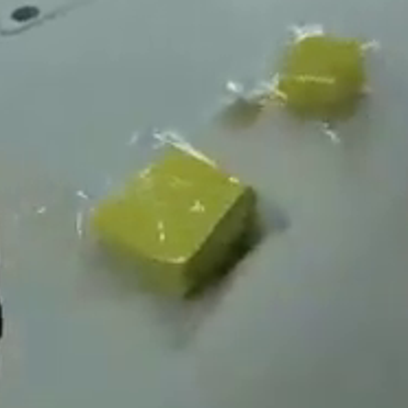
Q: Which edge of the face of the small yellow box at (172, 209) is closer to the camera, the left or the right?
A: The right edge.
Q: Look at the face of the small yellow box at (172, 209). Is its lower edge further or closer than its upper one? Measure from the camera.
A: Closer.
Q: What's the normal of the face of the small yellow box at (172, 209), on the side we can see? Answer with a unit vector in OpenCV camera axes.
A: x=-0.09, y=-0.59, z=-0.80
